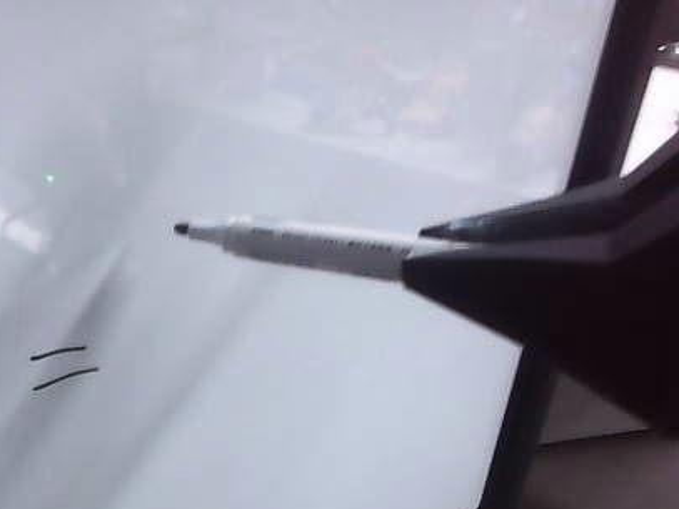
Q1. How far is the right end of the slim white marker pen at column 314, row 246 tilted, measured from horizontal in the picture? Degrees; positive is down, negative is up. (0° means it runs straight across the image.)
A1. 6

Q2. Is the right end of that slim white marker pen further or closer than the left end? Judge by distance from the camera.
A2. closer

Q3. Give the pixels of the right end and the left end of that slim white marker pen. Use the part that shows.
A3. column 464, row 262 and column 174, row 230

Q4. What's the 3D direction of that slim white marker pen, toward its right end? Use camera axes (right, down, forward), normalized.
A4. x=0.94, y=0.13, z=-0.32

